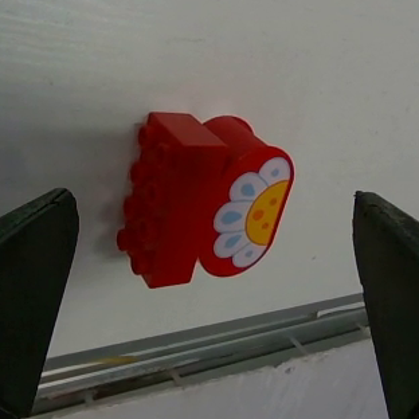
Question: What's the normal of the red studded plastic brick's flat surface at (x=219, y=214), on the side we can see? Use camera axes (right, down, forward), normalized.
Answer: [0.47, 0.52, -0.71]

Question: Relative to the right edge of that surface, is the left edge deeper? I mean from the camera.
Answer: no

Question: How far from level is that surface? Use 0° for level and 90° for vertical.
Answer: 0°

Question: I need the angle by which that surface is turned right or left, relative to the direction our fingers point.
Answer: 33° right

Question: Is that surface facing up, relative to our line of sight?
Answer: no

